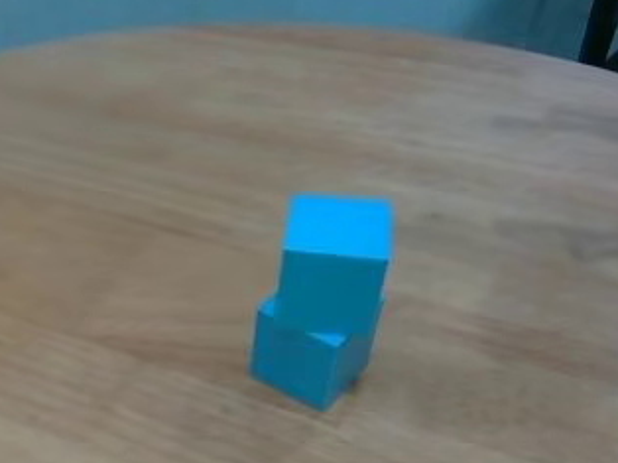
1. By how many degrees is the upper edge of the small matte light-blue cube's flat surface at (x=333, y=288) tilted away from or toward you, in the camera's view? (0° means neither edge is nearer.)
38 deg toward me.
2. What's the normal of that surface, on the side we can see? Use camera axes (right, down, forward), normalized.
x=-0.08, y=0.56, z=-0.83
